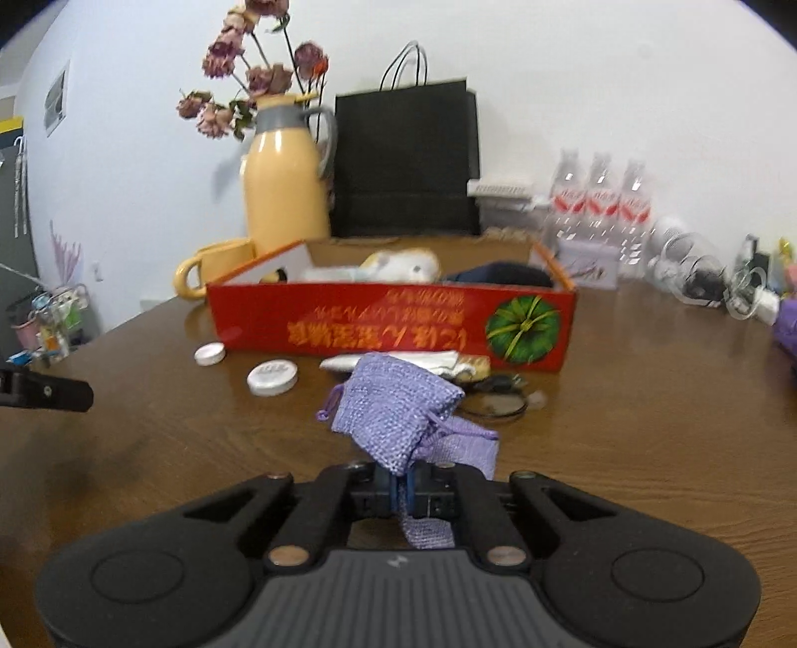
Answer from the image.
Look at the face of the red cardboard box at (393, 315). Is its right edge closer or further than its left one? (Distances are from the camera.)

Closer

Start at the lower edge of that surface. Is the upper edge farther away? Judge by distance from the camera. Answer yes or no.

No

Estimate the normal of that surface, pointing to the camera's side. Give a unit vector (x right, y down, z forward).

[-0.19, 0.42, -0.89]

